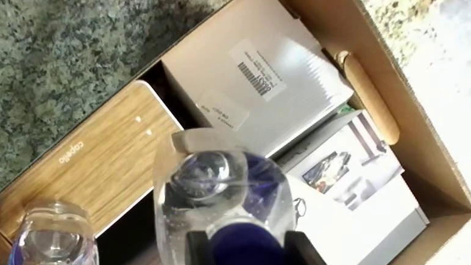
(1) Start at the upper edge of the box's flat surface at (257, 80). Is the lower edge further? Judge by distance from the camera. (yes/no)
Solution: no
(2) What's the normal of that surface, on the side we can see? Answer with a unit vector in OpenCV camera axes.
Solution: [0.05, -0.21, -0.98]
